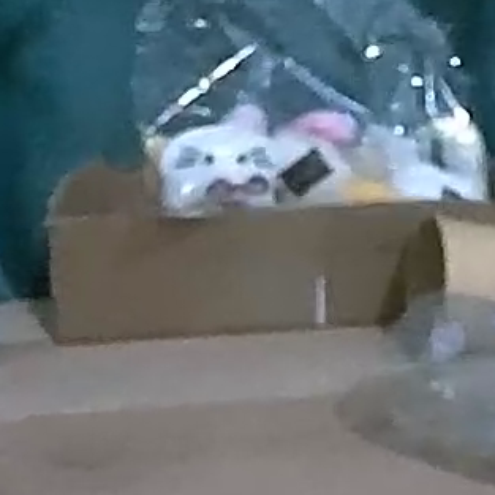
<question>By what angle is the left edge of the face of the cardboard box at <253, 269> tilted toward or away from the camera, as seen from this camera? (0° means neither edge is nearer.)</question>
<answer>0°.</answer>
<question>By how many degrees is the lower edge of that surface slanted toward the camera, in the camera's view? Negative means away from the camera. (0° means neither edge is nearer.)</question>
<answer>-22</answer>
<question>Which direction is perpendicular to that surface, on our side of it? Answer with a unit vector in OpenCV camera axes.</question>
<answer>(-0.01, 0.35, -0.94)</answer>
